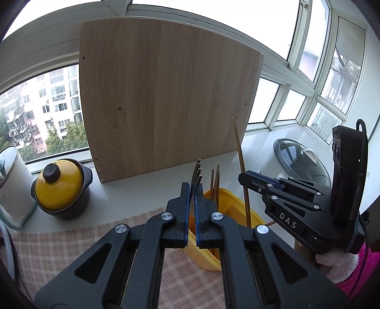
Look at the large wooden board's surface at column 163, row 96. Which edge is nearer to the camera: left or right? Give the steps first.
Normal (right, down, forward): (0.49, 0.55, -0.67)
Result: The left edge.
